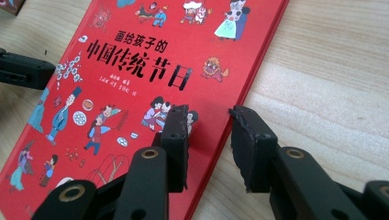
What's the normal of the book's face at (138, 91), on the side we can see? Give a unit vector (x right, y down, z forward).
x=-0.39, y=-0.26, z=-0.89
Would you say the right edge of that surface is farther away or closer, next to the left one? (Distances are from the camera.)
closer
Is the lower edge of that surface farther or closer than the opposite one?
closer
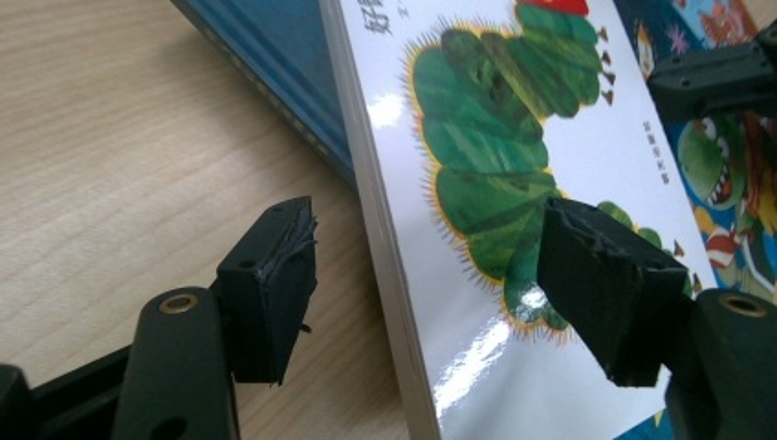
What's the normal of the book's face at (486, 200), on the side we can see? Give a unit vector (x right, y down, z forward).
x=0.42, y=-0.24, z=-0.87
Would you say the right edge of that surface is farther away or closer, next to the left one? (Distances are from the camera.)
farther away
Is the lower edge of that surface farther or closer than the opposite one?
closer
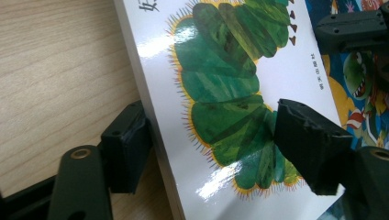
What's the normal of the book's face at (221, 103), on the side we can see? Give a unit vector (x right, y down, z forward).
x=0.44, y=-0.11, z=-0.89
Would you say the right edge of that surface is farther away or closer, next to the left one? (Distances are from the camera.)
farther away
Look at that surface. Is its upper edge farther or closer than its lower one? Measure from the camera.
farther
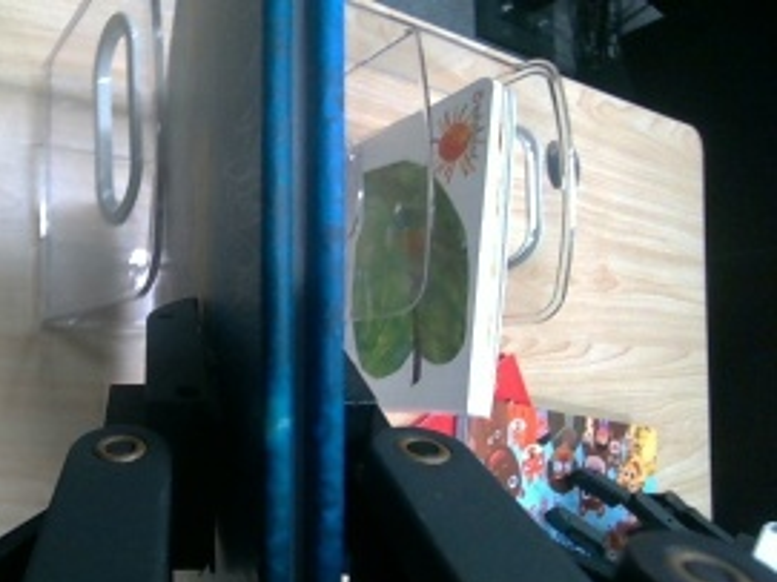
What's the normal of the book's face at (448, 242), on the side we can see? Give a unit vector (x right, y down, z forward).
x=-0.73, y=-0.10, z=-0.68
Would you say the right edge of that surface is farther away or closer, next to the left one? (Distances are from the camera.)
closer
